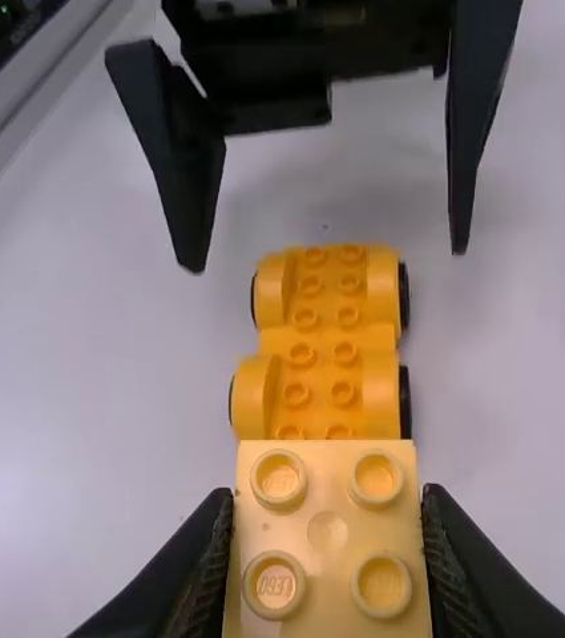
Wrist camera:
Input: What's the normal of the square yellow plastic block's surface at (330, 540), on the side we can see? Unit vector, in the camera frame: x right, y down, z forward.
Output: [-0.12, -0.48, -0.87]
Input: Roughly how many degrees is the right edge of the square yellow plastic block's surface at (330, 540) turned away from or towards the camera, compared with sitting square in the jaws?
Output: Towards by 2°
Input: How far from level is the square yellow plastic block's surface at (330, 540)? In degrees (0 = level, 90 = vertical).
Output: 11°
